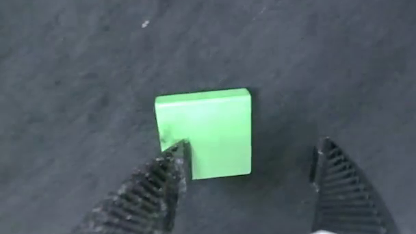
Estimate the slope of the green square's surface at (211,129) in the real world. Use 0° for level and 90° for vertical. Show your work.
Normal (right, down, forward): x=0.09, y=0.39, z=-0.92
Up: x=0.15, y=0.38, z=-0.91
Result: 4°.
